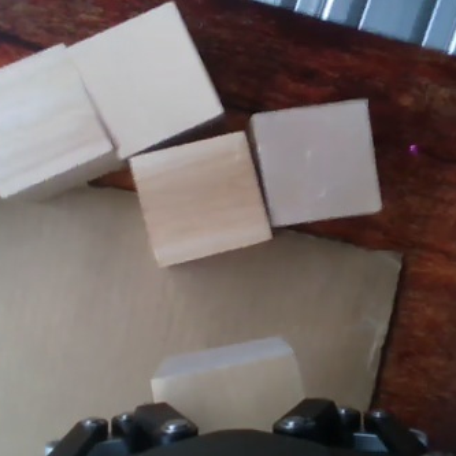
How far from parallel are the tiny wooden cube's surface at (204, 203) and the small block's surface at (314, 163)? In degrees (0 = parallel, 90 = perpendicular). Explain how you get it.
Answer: Normal (right, down, forward): [0.02, 0.00, -1.00]
Other normal: [0.01, 0.06, -1.00]
Result: 3°
